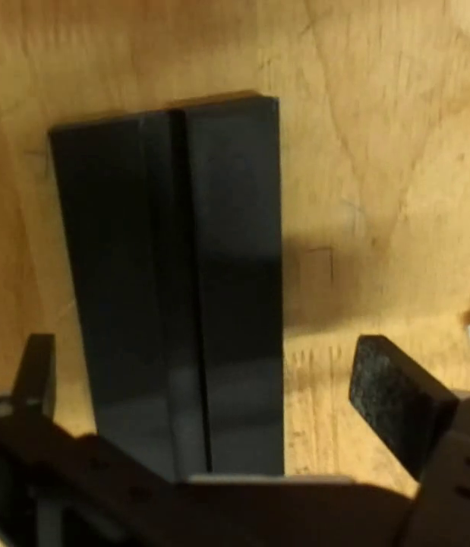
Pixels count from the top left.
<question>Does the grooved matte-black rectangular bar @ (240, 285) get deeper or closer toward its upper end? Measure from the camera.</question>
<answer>closer</answer>
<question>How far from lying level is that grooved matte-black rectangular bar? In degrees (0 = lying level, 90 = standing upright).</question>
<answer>1°</answer>
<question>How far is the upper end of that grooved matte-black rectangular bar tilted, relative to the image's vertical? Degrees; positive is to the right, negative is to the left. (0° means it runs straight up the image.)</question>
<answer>-2</answer>
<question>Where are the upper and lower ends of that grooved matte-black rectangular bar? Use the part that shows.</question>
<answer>(233, 98) and (246, 474)</answer>
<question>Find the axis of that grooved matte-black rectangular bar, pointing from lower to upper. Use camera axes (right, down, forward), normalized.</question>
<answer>(-0.04, -0.92, -0.40)</answer>
